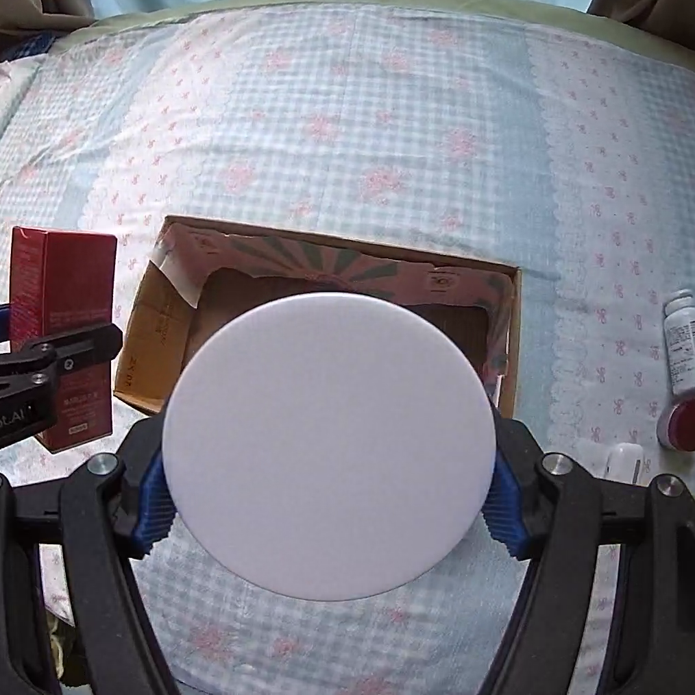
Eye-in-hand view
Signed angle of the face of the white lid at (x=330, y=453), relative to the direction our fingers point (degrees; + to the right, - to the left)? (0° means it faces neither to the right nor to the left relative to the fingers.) -1
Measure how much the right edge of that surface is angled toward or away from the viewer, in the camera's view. 0 degrees
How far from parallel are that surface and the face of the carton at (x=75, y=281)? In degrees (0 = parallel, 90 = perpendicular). 64 degrees
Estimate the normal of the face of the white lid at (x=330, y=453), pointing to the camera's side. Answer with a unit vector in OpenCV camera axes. x=0.04, y=-0.07, z=-1.00
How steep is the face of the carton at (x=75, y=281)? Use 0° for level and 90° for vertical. 74 degrees
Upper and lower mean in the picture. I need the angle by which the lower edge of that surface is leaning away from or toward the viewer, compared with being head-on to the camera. Away from the viewer by 6 degrees
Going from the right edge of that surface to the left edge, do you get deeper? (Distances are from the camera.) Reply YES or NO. NO
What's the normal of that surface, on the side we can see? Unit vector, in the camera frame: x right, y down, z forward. x=0.90, y=0.16, z=-0.41
